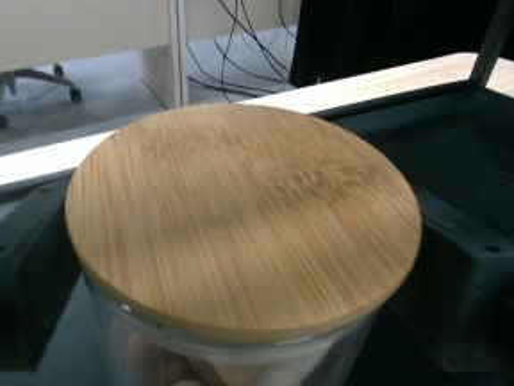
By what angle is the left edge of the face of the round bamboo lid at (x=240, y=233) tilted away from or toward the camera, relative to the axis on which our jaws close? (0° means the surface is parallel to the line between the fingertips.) 1 degree away
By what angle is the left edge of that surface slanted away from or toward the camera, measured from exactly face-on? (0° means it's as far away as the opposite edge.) 5 degrees toward
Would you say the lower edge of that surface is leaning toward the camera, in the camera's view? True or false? True
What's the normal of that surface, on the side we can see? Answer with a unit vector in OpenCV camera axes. x=0.08, y=-0.75, z=-0.65
